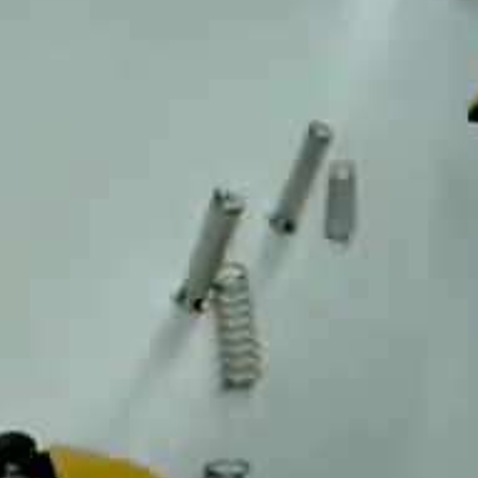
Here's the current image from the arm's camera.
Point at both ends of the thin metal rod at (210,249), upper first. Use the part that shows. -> (230,190) and (189,307)
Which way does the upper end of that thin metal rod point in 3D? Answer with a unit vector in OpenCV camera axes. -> (0.27, -0.68, -0.68)
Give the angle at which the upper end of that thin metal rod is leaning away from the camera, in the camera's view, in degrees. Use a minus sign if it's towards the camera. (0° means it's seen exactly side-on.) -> -46
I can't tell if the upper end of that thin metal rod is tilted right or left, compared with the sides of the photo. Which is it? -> Right.
